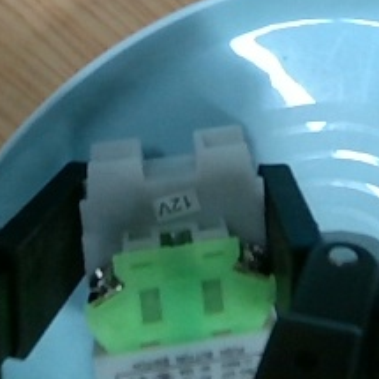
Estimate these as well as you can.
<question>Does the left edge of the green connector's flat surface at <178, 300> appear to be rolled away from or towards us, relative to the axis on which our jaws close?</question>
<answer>Towards</answer>
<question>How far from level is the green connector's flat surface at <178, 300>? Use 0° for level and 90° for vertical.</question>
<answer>5°</answer>
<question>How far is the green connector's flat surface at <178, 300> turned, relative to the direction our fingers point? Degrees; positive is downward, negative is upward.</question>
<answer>1</answer>
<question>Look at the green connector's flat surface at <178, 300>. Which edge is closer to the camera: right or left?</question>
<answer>Left</answer>
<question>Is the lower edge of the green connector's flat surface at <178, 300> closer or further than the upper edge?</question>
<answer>Further</answer>
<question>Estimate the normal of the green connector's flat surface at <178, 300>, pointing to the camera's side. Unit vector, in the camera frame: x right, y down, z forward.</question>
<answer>[0.13, 0.40, -0.91]</answer>
